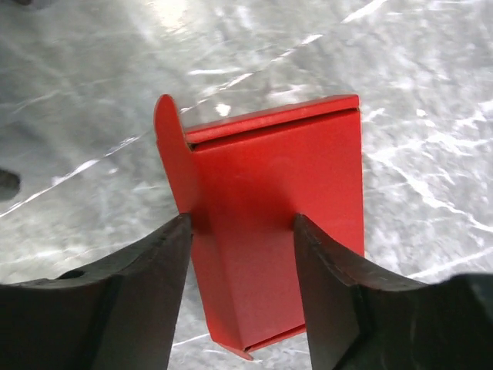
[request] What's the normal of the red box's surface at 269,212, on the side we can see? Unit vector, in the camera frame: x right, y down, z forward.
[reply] [0.30, 0.32, -0.90]
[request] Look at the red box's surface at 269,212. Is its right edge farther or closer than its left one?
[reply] farther
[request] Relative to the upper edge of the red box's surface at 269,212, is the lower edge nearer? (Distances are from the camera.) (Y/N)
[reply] N
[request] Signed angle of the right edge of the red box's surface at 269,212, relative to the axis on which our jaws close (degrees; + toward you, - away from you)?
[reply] -19
